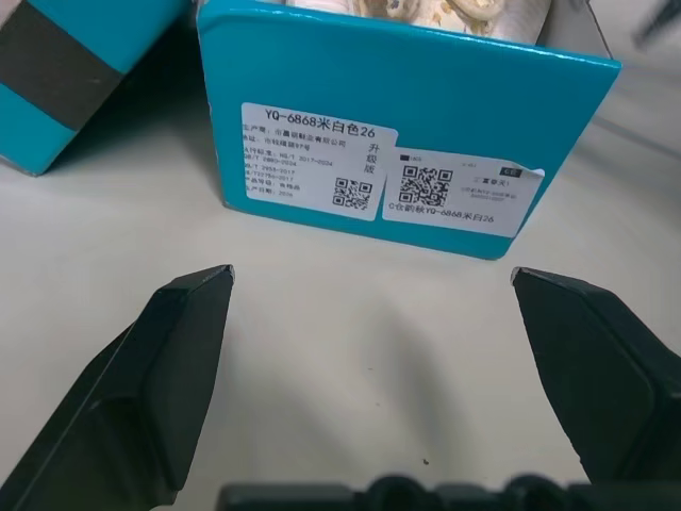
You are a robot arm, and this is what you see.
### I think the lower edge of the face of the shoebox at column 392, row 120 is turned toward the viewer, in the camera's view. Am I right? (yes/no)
no

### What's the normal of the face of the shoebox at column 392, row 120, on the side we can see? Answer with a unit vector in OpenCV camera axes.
(-0.15, 0.75, -0.64)

